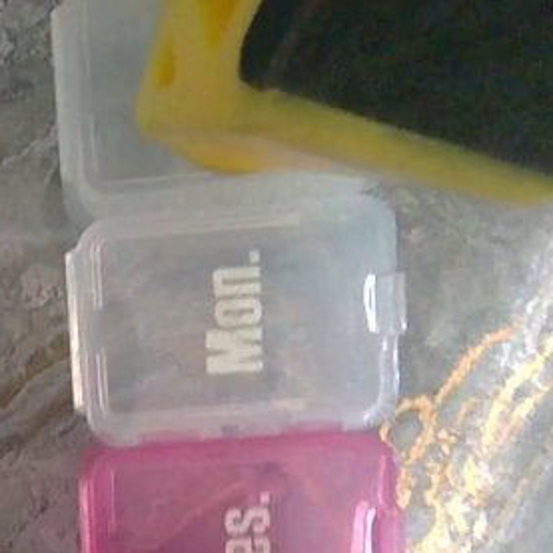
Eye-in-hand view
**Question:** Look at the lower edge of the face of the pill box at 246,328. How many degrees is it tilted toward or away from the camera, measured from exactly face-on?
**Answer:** Toward by 3 degrees

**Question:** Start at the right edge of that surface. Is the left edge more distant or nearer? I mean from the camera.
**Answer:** Nearer

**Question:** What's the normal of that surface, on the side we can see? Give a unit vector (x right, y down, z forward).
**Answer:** [0.29, -0.11, -0.95]

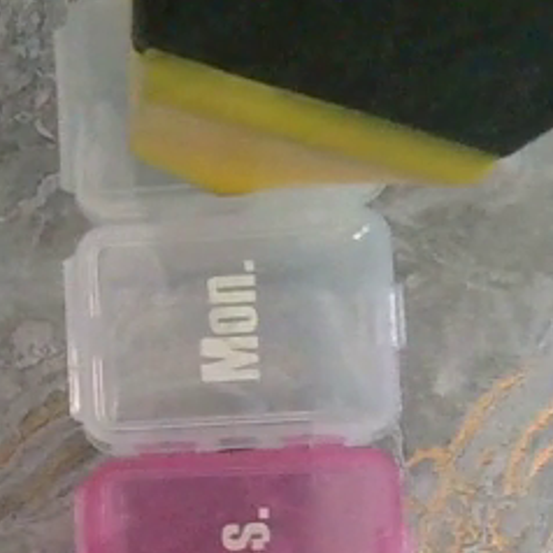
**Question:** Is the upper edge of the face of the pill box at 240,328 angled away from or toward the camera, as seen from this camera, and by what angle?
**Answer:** Away by 10 degrees

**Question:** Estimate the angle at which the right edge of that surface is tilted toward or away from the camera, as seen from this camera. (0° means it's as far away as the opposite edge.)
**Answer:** Away by 1 degree

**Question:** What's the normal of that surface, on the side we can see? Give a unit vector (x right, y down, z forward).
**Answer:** [0.06, -0.22, -0.97]

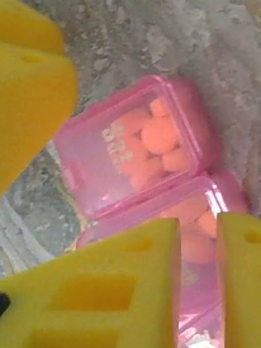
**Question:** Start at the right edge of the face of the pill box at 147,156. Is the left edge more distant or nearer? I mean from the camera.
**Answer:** More distant

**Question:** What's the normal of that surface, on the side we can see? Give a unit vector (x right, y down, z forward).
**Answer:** [-0.38, 0.23, -0.89]

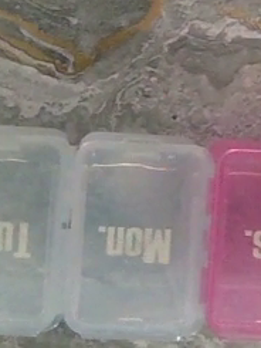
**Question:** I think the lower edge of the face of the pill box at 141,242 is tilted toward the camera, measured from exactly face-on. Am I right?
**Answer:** Nope

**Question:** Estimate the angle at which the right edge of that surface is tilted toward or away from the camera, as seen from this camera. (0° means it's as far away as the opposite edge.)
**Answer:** Away by 3 degrees

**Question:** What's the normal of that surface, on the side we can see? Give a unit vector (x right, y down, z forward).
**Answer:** [0.04, 0.25, -0.97]

